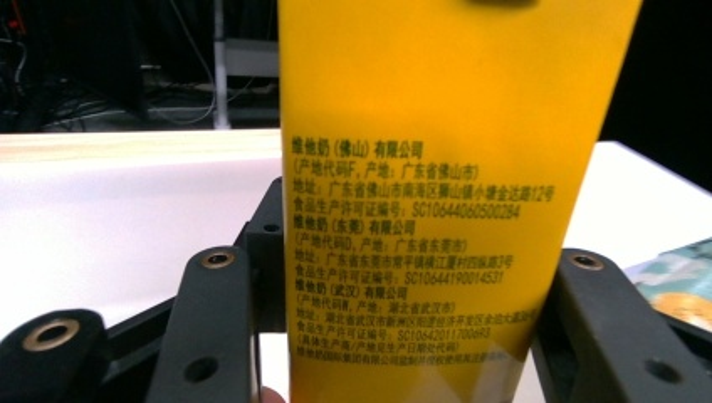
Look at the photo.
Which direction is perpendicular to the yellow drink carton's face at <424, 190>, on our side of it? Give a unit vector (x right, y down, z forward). x=0.01, y=0.38, z=-0.93
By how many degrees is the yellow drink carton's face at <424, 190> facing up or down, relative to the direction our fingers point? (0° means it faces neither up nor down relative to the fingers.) down by 5 deg
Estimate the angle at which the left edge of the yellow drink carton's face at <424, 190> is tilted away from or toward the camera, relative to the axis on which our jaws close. toward the camera by 1 deg
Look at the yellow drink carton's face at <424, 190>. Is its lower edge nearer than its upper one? no
